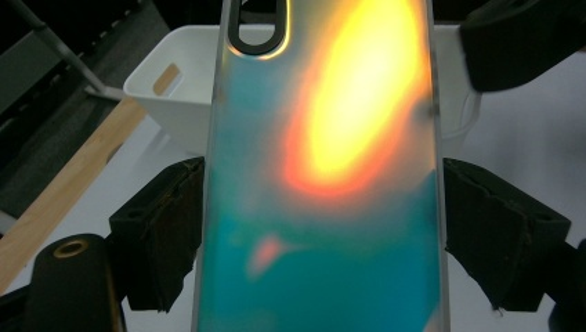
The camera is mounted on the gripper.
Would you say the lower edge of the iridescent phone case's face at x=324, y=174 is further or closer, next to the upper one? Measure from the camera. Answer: Closer
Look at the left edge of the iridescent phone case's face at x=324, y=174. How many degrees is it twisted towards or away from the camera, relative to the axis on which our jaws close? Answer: 0°
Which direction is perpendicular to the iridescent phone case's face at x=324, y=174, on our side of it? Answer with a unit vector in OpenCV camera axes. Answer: x=0.00, y=-0.18, z=-0.98
